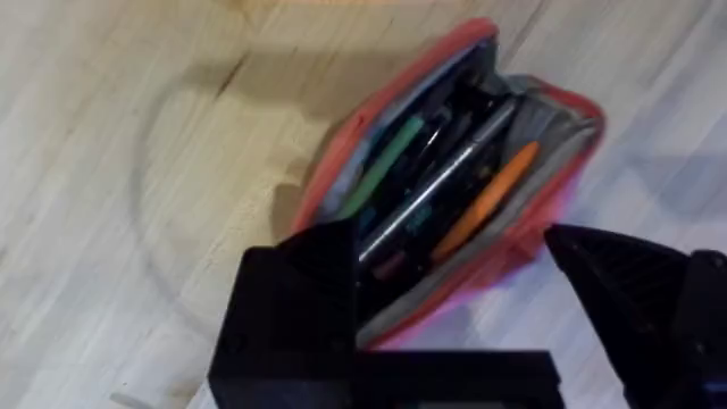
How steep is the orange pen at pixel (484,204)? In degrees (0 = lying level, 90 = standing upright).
8°
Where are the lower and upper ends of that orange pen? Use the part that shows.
(434,261) and (537,143)
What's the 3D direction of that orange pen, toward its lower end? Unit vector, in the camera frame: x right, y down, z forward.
x=-0.62, y=0.77, z=0.18
